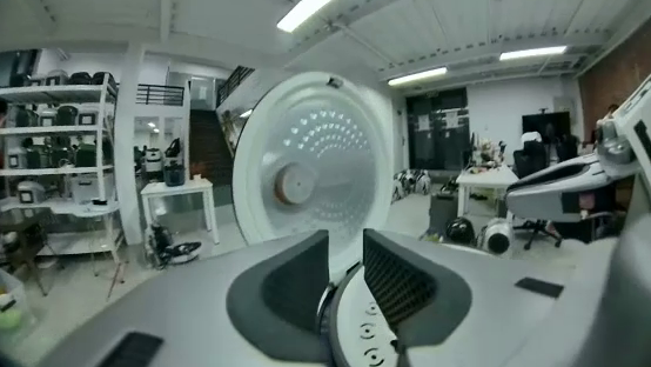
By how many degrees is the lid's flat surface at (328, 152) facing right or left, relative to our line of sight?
44° right.
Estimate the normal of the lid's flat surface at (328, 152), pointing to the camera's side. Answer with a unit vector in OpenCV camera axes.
x=0.68, y=0.08, z=-0.73
